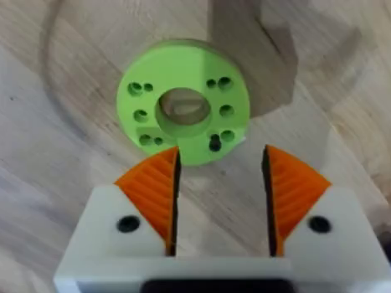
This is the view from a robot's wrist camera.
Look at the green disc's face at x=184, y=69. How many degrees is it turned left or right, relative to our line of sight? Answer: 4° left.
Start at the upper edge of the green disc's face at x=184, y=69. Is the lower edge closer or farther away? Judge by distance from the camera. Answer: Farther away.
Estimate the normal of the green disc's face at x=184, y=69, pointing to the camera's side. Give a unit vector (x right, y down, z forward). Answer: x=-0.04, y=0.53, z=-0.85
